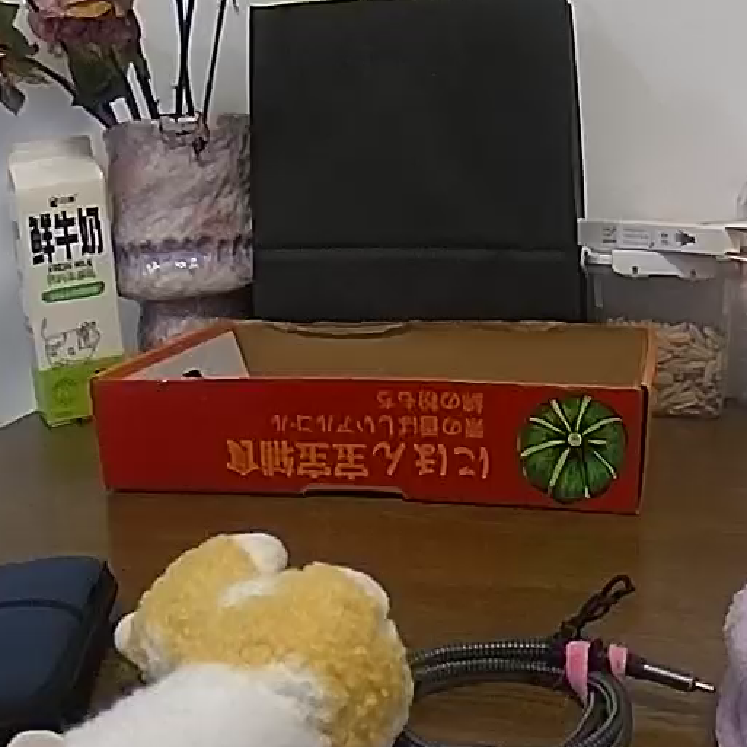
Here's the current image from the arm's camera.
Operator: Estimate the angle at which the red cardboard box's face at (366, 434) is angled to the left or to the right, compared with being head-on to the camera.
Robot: left by 16 degrees
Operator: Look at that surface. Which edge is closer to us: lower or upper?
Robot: upper
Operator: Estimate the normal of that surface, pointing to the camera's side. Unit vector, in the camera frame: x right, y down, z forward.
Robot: x=-0.25, y=0.23, z=-0.94
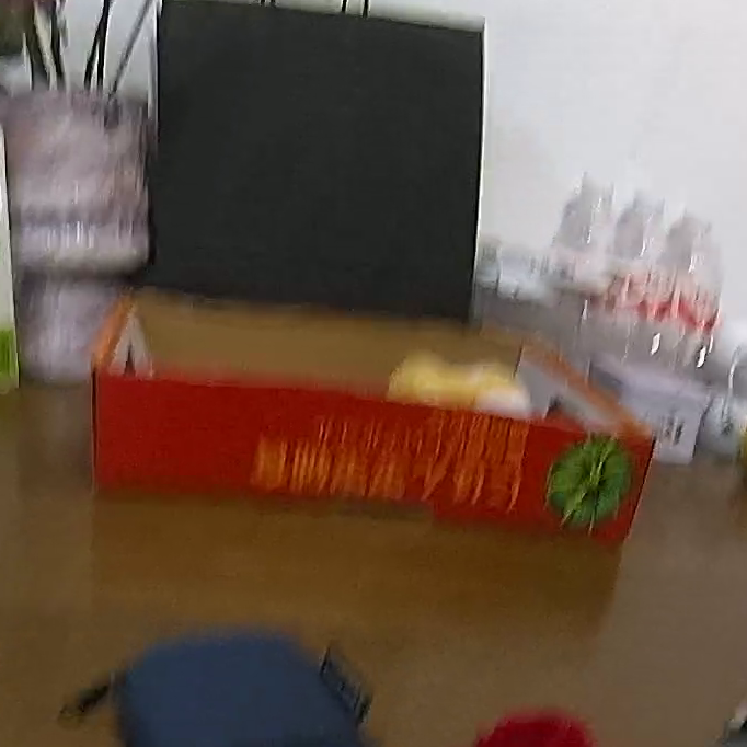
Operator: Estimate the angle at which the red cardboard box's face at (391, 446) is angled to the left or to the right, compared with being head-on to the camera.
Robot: right by 12 degrees
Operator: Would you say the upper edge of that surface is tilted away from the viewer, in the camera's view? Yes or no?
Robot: no
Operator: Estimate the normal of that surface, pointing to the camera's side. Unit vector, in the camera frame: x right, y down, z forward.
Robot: x=0.18, y=0.29, z=-0.94
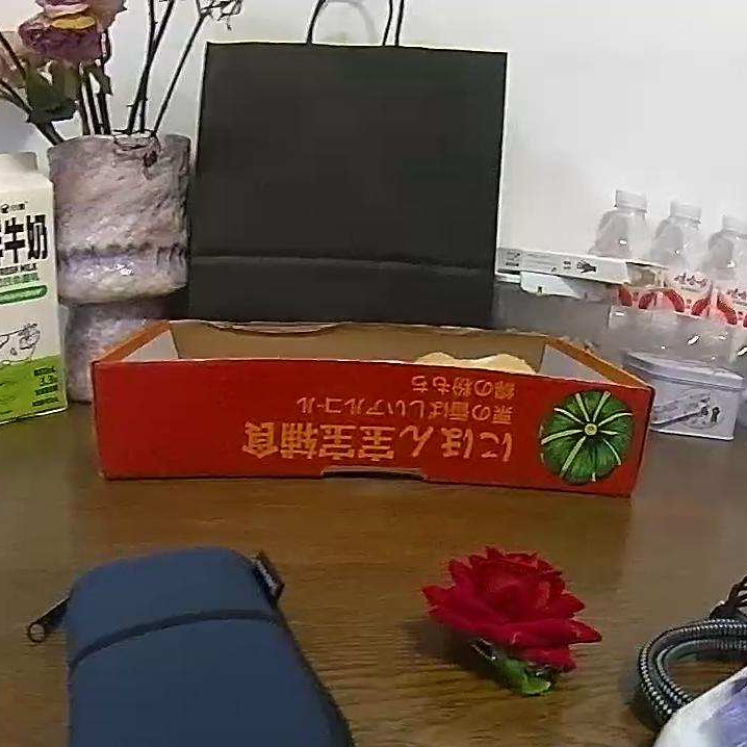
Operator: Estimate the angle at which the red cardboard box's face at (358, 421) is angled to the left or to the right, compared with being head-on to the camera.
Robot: right by 3 degrees
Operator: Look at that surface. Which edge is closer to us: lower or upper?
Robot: upper
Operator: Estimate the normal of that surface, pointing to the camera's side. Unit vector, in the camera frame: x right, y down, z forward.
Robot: x=0.07, y=0.21, z=-0.97
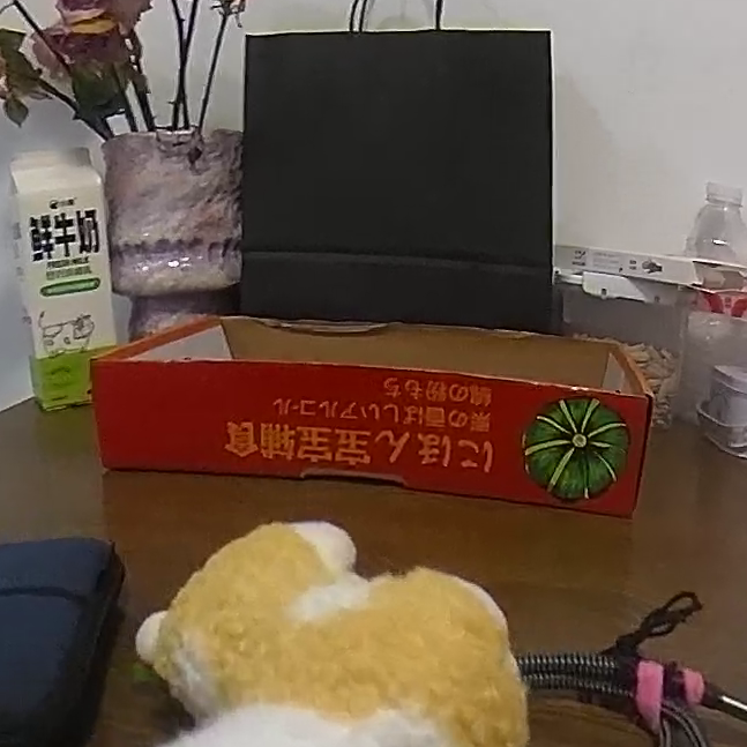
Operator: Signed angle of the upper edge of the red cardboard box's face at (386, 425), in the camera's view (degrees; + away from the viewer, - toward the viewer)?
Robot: -15
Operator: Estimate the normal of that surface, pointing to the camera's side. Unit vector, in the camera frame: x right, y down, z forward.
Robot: x=-0.18, y=0.20, z=-0.96
